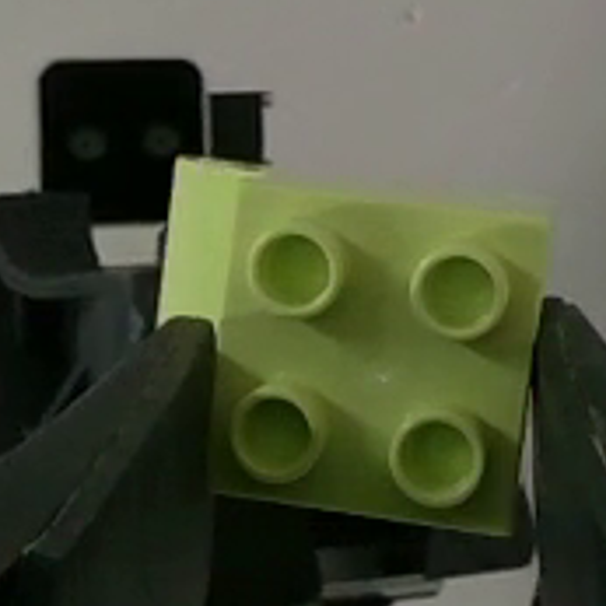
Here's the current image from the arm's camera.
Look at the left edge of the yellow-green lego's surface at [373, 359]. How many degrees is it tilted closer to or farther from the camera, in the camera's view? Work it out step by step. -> Normal (right, down, forward): [-0.11, 0.20, -0.97]
Result: Farther by 4 deg.
